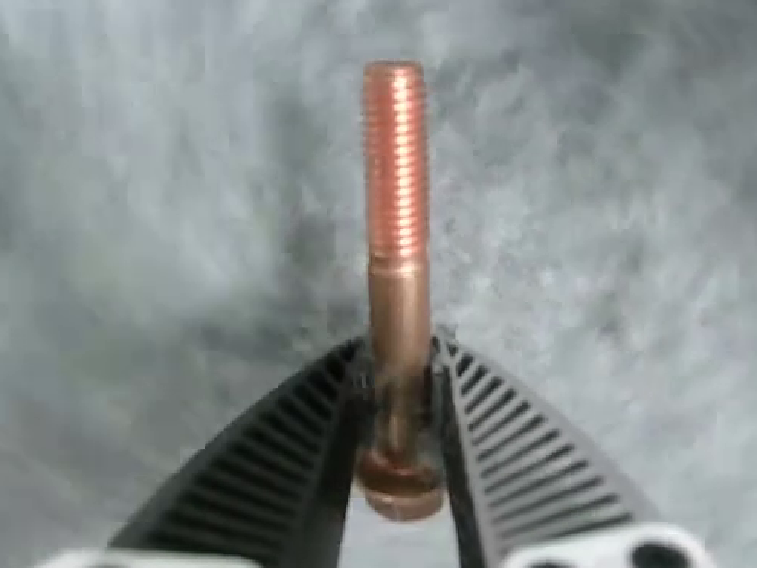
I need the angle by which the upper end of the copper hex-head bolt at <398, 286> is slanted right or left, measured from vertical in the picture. 1° left
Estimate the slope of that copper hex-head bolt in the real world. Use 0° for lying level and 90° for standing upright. 2°
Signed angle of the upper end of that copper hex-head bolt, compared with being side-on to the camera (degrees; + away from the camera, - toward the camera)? -24
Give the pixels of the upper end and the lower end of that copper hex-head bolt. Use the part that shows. <395, 61> and <401, 518>
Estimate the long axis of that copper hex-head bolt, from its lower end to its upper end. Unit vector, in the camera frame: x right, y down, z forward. x=-0.02, y=-0.93, z=-0.36
